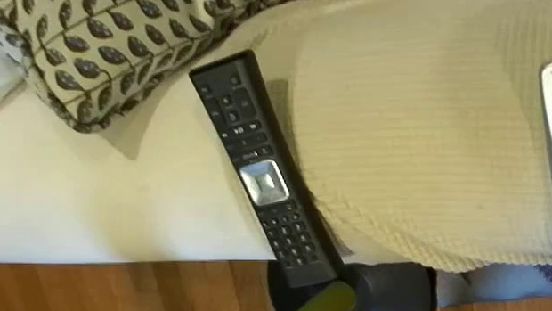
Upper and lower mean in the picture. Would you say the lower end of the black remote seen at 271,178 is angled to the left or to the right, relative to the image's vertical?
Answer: To the right
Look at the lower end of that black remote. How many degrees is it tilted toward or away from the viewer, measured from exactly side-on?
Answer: Away from the viewer by 12 degrees
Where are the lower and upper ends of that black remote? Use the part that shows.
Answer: 317,286 and 219,60
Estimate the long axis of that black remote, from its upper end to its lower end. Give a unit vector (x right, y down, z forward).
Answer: [0.37, 0.92, 0.17]
